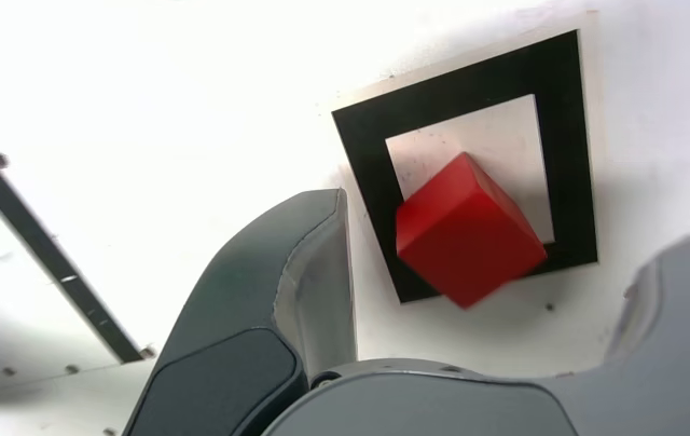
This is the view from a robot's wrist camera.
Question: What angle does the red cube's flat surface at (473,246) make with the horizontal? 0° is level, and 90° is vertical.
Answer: 2 deg

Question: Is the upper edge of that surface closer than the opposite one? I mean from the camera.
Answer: yes

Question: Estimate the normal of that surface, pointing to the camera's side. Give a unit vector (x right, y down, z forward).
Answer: (-0.07, 0.48, -0.87)

